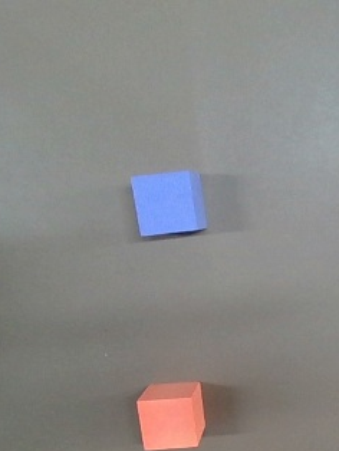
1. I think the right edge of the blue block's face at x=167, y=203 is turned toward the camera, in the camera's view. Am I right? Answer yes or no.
Yes.
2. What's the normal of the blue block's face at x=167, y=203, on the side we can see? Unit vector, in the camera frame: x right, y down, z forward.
[-0.22, 0.04, -0.97]
